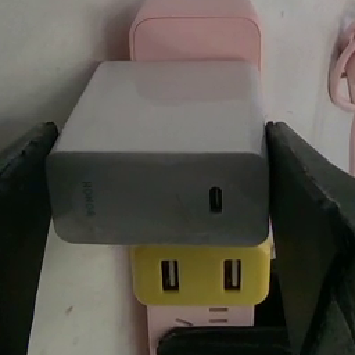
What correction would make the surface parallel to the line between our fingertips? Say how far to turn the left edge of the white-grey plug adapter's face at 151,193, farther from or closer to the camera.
turn it 2° closer to the camera
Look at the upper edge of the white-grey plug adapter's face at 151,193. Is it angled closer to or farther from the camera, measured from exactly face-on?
closer to the camera
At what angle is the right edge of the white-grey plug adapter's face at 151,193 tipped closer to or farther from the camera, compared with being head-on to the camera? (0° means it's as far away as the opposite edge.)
7° closer to the camera
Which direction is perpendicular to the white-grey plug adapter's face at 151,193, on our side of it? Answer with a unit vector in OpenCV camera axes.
(-0.05, 0.56, -0.83)
